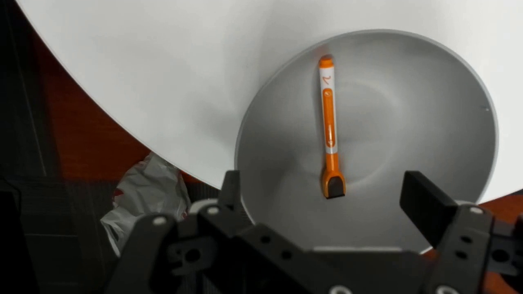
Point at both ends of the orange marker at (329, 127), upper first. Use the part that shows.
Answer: (325, 55) and (333, 198)
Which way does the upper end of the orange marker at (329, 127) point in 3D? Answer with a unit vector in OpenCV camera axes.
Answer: (-0.15, -0.88, -0.44)
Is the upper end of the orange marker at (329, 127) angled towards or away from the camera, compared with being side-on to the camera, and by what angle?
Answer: towards by 26 degrees
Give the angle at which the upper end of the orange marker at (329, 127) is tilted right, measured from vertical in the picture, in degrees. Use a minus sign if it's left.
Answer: -3
